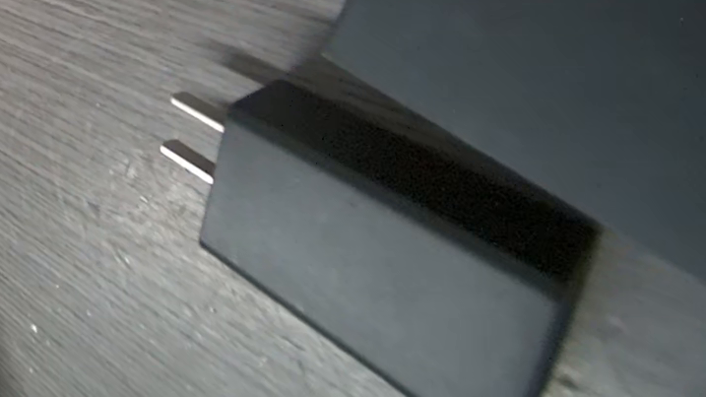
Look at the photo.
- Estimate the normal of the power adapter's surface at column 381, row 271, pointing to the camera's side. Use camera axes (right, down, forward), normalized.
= (-0.36, 0.33, -0.87)
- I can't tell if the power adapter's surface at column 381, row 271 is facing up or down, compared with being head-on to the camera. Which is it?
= Down.
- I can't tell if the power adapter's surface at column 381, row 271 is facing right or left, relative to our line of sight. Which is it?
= Left.
